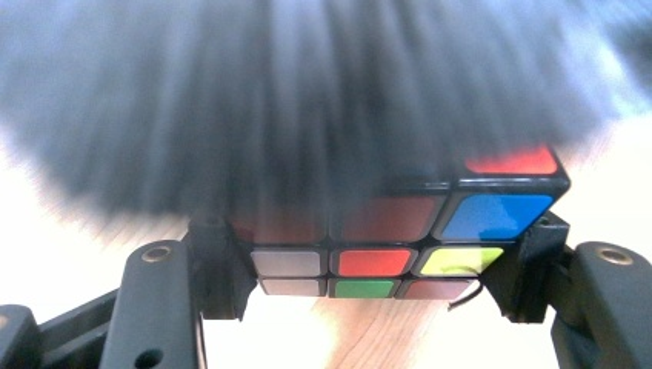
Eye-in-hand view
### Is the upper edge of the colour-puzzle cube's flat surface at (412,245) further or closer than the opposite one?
Closer.

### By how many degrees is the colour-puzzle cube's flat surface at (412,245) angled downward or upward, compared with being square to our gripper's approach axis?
30 deg down.

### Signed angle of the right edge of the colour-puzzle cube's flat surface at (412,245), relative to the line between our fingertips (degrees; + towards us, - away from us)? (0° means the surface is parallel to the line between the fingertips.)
1

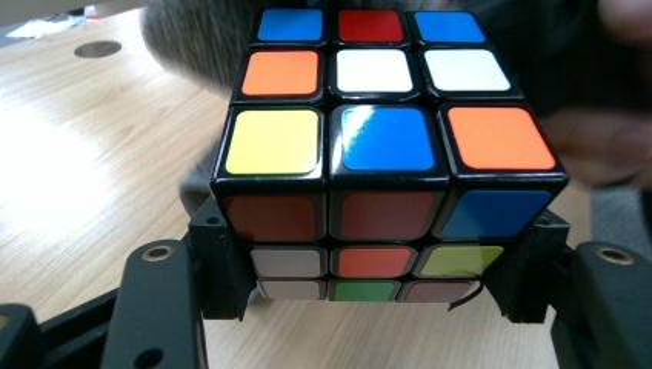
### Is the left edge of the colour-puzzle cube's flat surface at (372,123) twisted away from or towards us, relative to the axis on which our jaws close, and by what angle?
0 deg.

